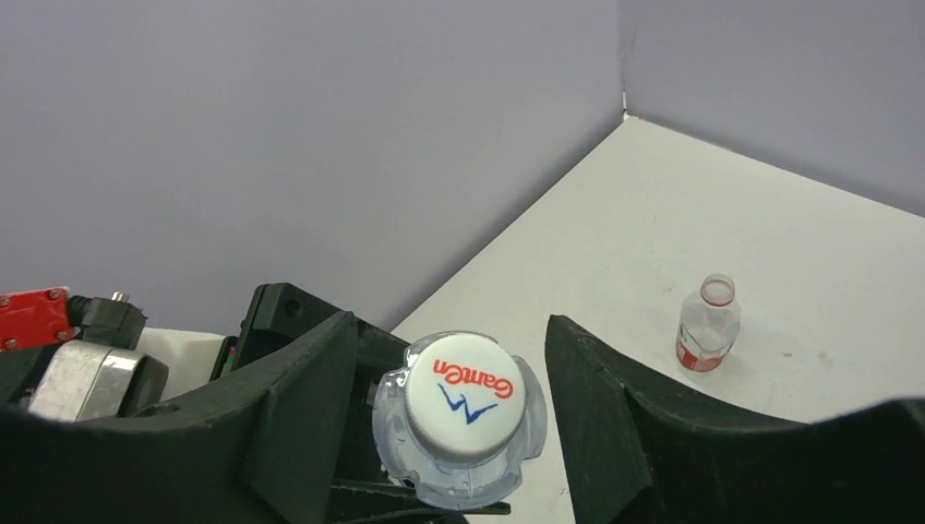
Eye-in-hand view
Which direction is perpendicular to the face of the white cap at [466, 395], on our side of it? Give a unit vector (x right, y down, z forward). x=0.06, y=-0.40, z=-0.91
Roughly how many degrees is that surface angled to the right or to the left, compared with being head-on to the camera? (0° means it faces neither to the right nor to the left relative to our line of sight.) 4° to the right
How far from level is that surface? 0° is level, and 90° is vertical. 25°
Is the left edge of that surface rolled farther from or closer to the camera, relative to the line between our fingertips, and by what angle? 3° closer to the camera
